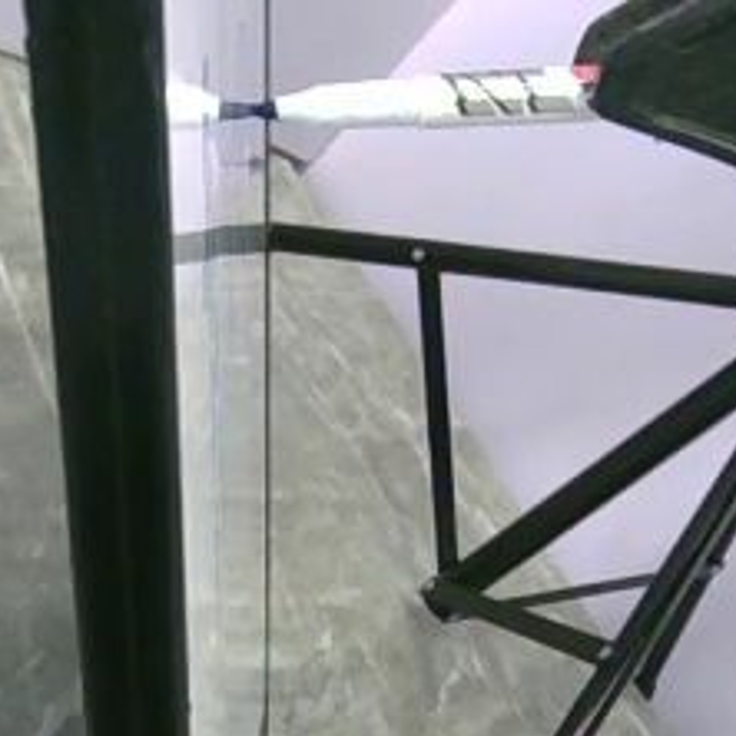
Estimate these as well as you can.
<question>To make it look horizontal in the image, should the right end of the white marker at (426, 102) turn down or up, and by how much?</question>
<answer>Turn it 2° down.</answer>
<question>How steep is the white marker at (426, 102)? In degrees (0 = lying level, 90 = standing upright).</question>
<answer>41°.</answer>
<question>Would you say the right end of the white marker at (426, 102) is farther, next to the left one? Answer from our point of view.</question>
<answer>Yes.</answer>
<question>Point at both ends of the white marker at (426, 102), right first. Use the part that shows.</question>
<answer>(597, 95) and (260, 109)</answer>
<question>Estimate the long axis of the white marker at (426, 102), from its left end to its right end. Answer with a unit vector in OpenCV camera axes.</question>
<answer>x=0.99, y=-0.03, z=0.12</answer>
